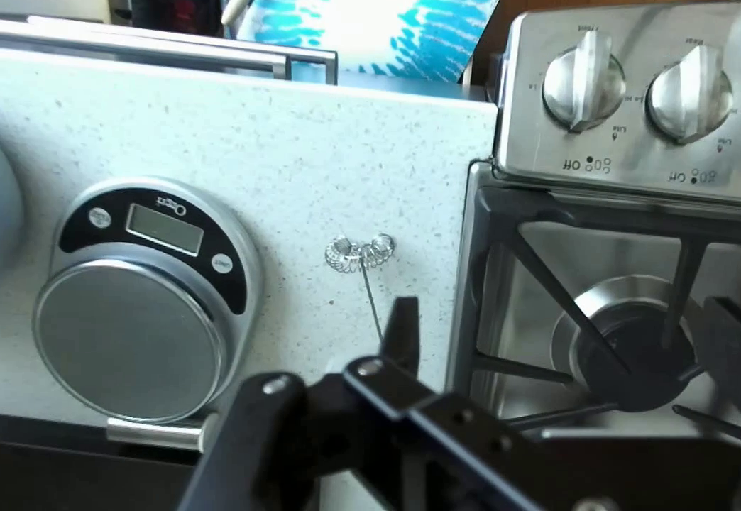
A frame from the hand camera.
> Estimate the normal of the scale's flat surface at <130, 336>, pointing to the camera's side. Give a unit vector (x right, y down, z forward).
x=-0.17, y=0.37, z=-0.91
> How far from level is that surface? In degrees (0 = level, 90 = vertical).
1 degree.
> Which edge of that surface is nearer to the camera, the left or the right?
The right edge.
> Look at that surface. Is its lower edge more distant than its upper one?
Yes.
